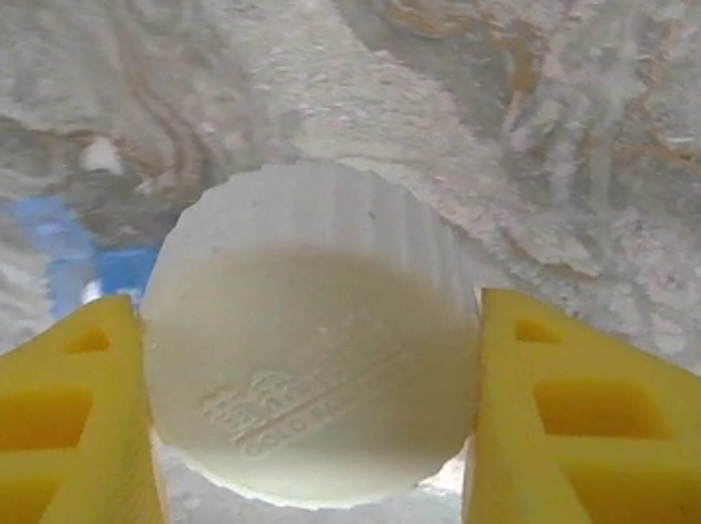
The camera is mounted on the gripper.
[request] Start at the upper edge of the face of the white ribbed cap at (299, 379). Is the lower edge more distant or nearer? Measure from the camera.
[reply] More distant
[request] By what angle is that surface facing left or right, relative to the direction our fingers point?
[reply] 7° left
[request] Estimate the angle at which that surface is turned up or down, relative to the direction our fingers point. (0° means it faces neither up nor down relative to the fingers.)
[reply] 6° up
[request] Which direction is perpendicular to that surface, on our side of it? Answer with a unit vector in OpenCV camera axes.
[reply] x=-0.06, y=0.56, z=-0.83
